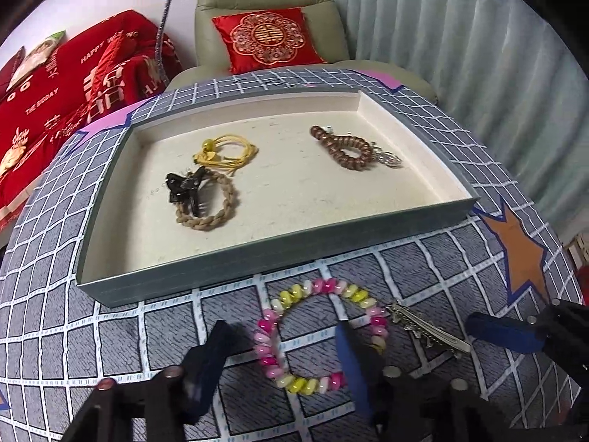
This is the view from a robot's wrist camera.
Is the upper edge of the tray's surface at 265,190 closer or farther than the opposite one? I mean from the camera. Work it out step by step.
Normal (right, down, forward): (0.04, -0.64, -0.76)
Result: Farther
